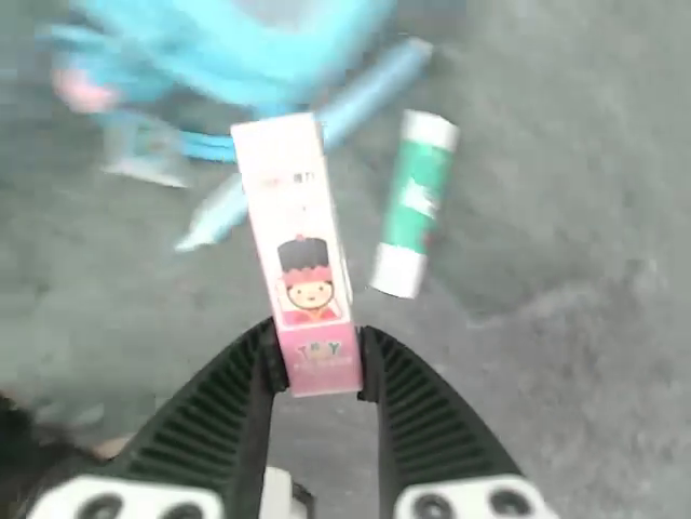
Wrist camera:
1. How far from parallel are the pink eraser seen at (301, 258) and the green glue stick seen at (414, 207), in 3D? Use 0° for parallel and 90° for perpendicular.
25 degrees
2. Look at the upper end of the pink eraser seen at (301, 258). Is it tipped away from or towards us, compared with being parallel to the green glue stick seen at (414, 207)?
towards us
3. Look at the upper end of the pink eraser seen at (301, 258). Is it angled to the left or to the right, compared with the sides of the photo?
to the left
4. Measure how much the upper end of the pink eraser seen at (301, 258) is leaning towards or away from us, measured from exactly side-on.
towards us by 20 degrees
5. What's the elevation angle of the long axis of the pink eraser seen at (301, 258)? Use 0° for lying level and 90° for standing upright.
9 degrees
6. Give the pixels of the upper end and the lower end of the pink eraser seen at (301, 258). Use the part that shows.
(269, 118) and (332, 396)
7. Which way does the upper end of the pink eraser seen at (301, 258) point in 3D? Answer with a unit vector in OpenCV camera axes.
(-0.18, -0.93, -0.33)
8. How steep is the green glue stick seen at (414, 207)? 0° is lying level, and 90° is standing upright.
0 degrees
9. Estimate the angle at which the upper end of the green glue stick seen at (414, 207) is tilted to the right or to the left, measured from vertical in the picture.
to the right by 13 degrees
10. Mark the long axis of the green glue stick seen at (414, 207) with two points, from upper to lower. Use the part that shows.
(436, 114) and (393, 295)
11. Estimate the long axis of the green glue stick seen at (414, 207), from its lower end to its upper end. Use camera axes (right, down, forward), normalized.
(0.21, -0.97, -0.15)
